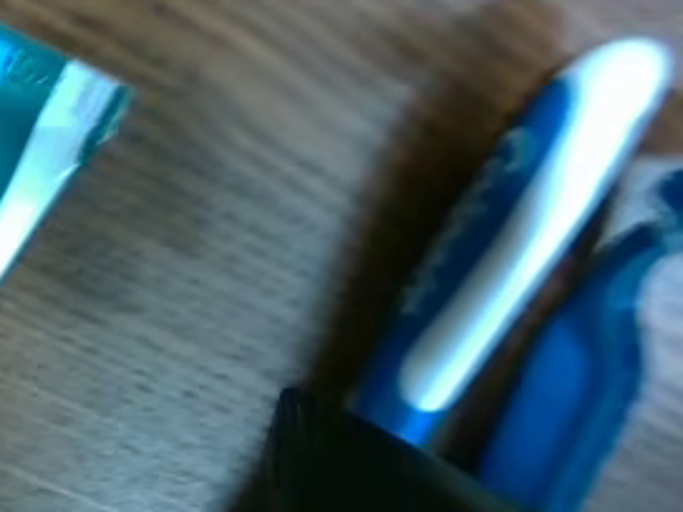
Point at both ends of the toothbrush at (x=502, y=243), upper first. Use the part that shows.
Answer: (x=636, y=36) and (x=383, y=430)
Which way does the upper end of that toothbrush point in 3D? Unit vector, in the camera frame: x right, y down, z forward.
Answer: [0.44, -0.85, -0.29]
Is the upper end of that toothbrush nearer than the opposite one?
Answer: Yes
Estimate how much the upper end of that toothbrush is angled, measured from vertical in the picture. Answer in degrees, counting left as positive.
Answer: -33
